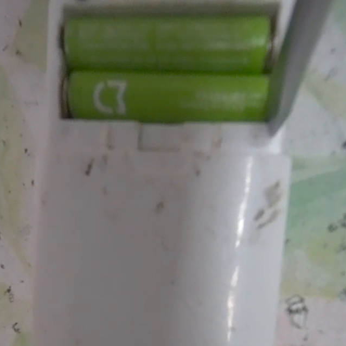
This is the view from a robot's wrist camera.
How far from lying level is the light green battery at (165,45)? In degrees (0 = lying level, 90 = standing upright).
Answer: 18°
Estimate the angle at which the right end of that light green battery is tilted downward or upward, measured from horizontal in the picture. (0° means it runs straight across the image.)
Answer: down by 2°
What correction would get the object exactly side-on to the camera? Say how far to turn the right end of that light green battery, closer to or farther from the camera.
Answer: turn it farther from the camera by 7°
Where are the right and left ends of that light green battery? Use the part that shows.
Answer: (269,48) and (63,42)
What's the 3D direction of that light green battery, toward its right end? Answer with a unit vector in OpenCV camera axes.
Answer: x=0.99, y=0.08, z=-0.08
